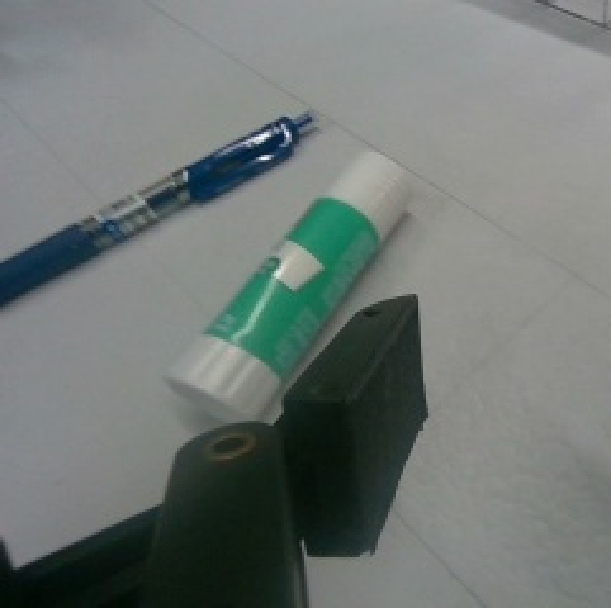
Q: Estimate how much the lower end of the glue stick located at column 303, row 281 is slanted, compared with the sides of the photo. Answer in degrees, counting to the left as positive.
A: 37
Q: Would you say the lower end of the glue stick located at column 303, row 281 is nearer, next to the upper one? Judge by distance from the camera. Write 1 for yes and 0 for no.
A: 1
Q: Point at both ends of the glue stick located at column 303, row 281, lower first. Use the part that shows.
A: column 205, row 410 and column 392, row 164
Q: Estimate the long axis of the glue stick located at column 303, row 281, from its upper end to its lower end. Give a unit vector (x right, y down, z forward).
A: (-0.53, 0.77, -0.37)
